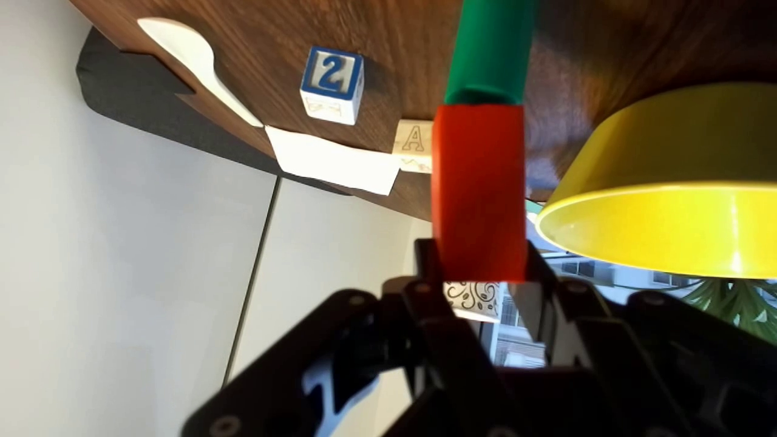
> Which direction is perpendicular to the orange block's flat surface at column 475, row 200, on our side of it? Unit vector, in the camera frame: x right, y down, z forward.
(0.00, -0.06, -1.00)
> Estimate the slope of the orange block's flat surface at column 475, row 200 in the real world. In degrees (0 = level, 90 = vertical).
81°
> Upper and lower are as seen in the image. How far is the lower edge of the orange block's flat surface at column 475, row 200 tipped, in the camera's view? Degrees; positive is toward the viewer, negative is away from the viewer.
6
